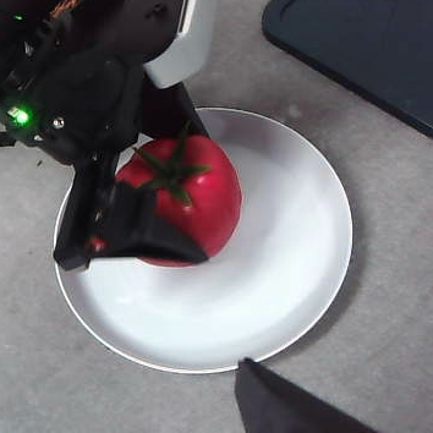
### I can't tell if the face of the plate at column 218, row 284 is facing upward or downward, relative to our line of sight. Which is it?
Up

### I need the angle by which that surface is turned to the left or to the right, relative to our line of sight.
Left by 4 deg

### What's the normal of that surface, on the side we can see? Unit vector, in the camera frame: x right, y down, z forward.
x=-0.08, y=-0.41, z=-0.91

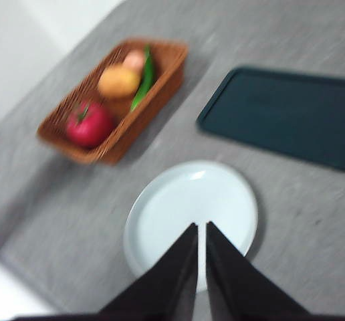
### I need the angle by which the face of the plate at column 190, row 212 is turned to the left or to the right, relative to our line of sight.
Left by 22 deg

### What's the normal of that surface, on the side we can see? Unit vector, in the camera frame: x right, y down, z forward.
x=-0.39, y=-0.53, z=-0.75

